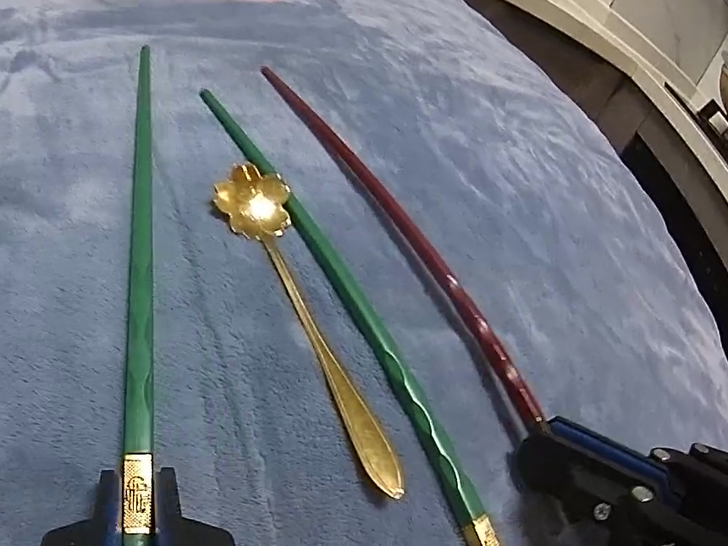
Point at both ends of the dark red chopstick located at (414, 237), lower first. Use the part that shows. (538, 427) and (260, 69)
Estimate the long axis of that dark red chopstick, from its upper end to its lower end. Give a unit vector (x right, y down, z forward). x=0.55, y=0.76, z=-0.36
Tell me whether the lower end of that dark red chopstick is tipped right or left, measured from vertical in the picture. right
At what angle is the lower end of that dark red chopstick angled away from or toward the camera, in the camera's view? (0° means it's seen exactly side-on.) toward the camera by 25°
